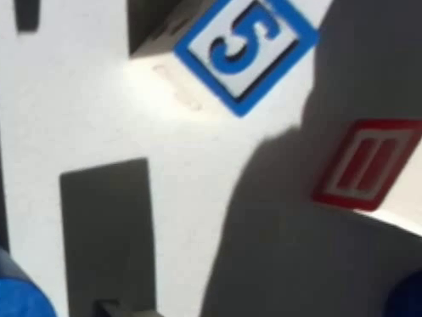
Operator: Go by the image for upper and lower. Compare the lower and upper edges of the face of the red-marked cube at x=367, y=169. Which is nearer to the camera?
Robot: lower
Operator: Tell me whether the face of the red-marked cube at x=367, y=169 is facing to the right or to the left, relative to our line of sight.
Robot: left
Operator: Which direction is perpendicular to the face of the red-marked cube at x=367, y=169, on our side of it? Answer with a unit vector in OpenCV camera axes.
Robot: [-0.78, -0.41, -0.47]
